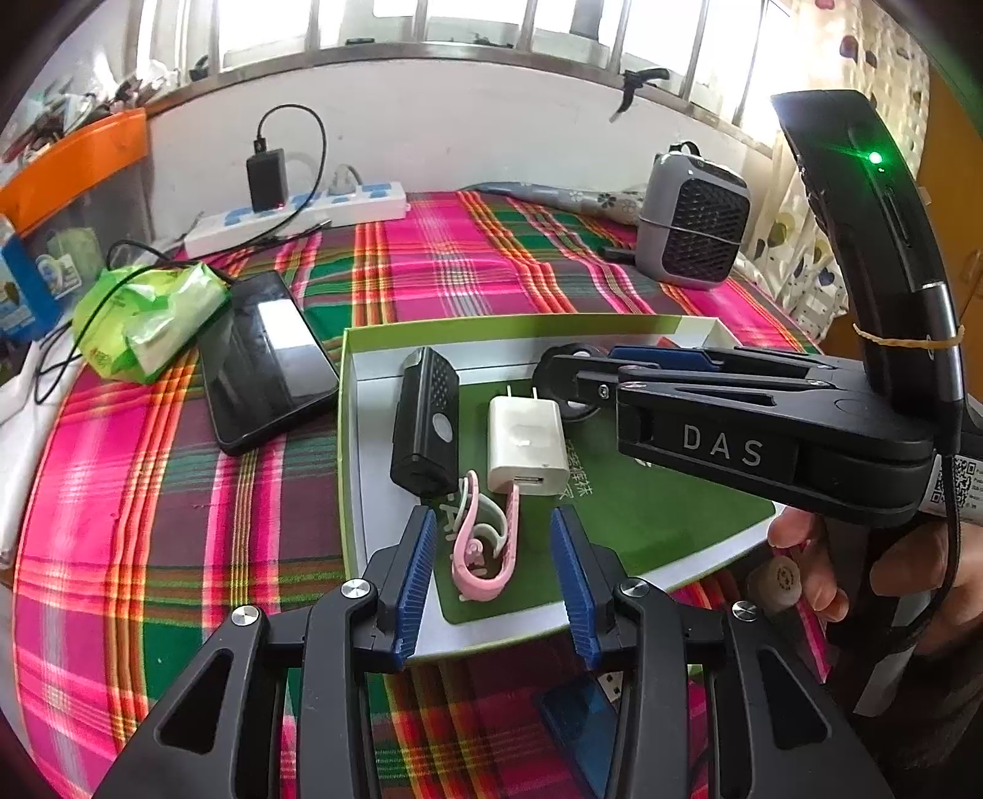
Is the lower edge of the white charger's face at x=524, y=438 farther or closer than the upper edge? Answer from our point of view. closer
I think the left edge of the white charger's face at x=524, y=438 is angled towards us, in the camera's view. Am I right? yes
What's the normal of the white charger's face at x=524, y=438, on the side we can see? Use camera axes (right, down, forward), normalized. x=0.11, y=-0.69, z=-0.72
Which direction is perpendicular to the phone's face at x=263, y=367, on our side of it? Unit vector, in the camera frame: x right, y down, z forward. x=0.12, y=-0.66, z=-0.74
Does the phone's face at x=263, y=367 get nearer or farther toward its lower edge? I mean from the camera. nearer
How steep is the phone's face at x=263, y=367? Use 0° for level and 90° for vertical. 1°
